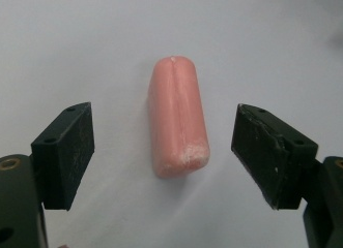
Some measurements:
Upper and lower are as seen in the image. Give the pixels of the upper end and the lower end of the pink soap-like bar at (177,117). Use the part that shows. (170,56) and (183,177)
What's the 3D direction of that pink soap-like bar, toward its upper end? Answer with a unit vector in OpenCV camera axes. x=-0.09, y=-0.94, z=0.33
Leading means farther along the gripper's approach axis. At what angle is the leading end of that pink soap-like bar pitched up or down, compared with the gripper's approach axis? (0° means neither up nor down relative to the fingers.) 53° up
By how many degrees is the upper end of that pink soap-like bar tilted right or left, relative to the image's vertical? 6° left
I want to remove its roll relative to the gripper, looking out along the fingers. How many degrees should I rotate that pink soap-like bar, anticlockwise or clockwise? turn it 4° clockwise
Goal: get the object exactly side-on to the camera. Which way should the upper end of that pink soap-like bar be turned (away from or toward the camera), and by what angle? turn it 22° toward the camera
